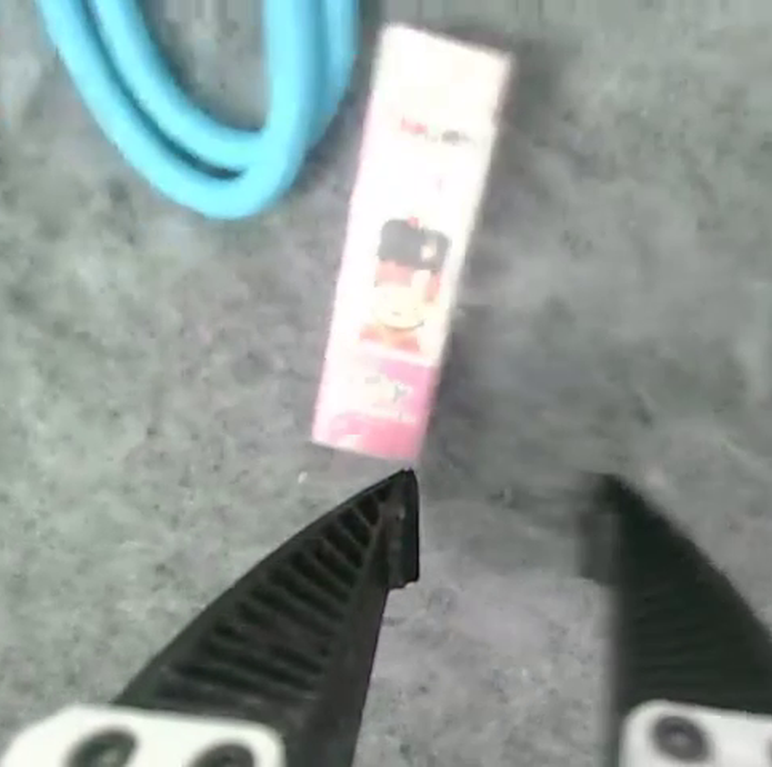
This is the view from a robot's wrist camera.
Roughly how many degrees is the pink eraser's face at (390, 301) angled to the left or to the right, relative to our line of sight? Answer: 6 degrees left
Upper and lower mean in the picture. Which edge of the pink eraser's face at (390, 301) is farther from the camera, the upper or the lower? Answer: Lower
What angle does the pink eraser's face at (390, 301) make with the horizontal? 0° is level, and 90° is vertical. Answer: 2 degrees
